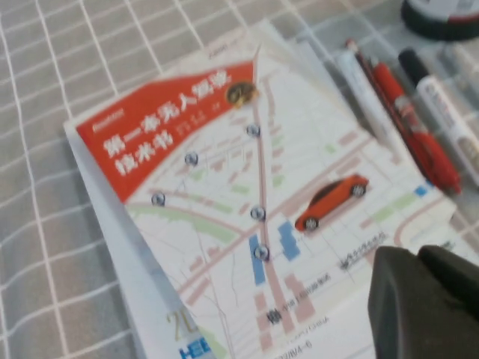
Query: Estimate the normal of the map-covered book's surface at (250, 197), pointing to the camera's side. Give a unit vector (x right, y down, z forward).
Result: [-0.20, -0.49, -0.85]
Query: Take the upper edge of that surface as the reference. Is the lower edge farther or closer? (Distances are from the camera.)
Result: Closer
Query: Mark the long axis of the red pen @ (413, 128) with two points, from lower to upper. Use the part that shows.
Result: (450, 196) and (376, 61)
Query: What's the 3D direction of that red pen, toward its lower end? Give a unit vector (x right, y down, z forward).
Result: [0.23, 0.83, -0.51]
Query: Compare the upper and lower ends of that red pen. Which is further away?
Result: Upper
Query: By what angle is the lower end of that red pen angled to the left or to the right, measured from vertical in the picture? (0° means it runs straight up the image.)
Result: 29 degrees right
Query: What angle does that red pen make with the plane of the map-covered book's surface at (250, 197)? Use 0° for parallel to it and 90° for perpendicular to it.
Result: 1 degree
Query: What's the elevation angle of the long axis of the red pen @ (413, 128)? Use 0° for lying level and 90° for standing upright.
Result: 1 degree
